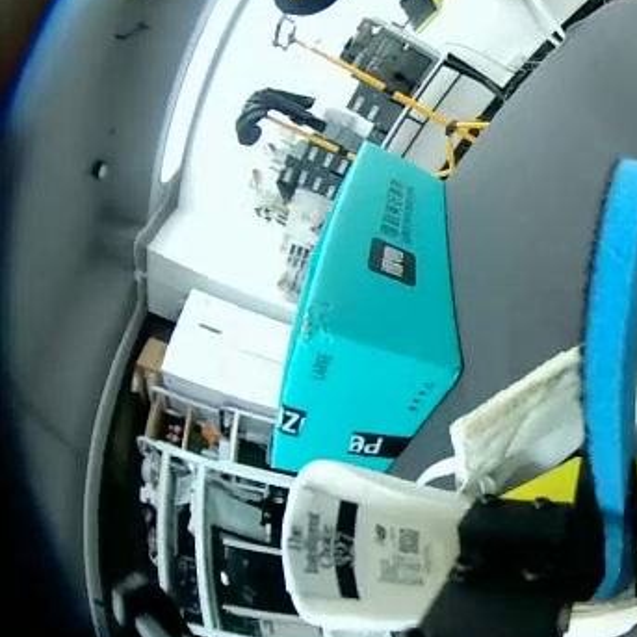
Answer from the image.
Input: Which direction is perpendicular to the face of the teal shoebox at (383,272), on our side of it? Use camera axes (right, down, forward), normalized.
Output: [0.27, -0.64, -0.72]
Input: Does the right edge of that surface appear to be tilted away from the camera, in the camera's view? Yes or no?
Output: Yes.
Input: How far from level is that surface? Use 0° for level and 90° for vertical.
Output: 90°.
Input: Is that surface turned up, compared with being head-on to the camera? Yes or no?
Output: Yes.
